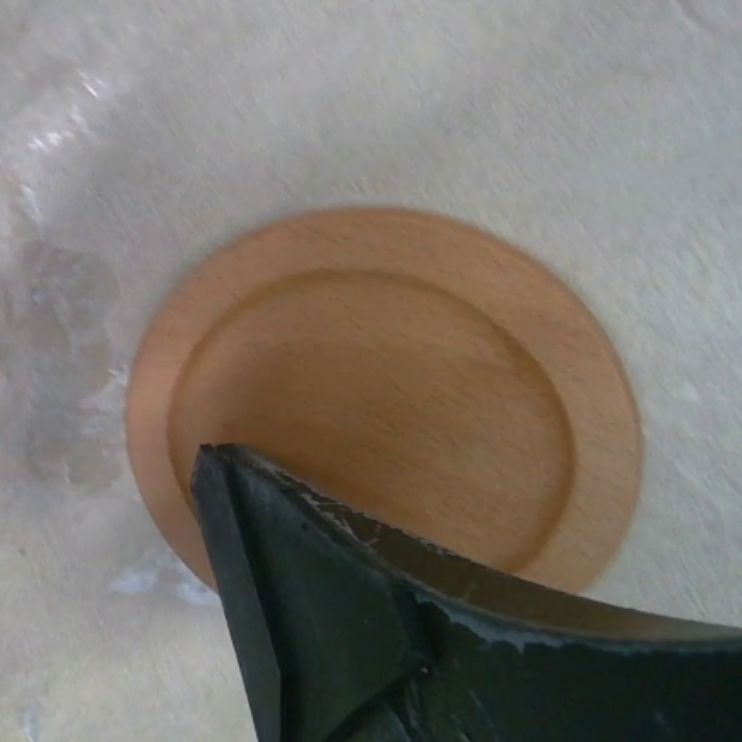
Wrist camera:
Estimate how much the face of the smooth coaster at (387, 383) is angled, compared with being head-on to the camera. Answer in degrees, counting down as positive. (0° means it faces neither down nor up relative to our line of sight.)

15

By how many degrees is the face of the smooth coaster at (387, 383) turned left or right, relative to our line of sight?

2° left

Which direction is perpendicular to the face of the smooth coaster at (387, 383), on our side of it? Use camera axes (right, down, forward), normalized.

(-0.05, 0.24, -0.97)

